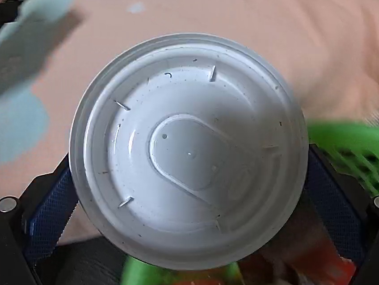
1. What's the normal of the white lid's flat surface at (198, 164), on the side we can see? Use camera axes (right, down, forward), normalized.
[-0.02, -0.03, -1.00]
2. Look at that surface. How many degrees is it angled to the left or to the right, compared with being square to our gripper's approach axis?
1 degree to the left.
